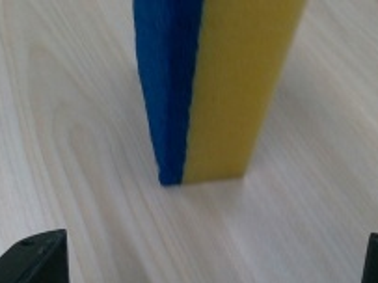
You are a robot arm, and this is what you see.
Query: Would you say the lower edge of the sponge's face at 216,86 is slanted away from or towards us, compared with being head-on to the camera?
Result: away from us
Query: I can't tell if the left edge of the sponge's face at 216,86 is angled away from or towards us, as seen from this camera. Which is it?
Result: towards us
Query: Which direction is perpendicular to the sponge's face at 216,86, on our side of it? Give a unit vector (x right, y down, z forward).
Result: [0.14, 0.79, -0.59]
